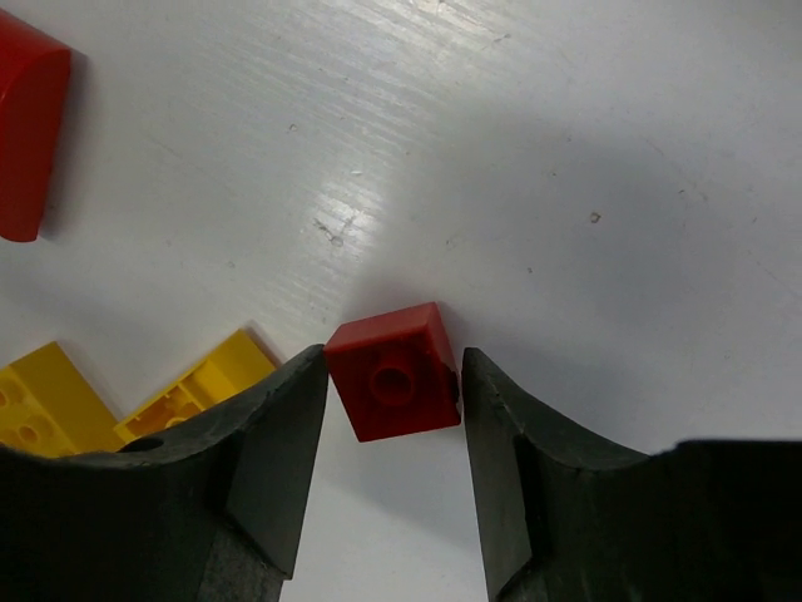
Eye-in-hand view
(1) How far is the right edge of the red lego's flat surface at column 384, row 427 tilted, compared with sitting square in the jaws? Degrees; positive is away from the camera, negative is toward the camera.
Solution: -10
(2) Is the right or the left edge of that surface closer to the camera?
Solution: right
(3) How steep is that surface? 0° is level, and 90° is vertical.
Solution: 2°
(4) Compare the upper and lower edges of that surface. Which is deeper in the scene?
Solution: lower
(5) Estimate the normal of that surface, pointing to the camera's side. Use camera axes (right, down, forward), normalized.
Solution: (-0.20, 0.34, -0.92)
